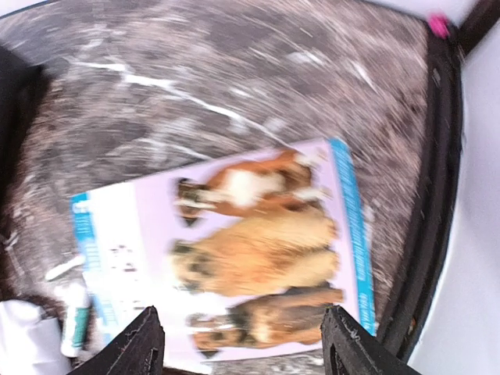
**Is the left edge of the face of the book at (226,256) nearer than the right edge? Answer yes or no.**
no

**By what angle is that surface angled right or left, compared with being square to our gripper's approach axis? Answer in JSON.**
{"direction": "left", "degrees": 8}

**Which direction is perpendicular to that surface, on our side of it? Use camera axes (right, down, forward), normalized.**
[-0.10, -0.06, -0.99]

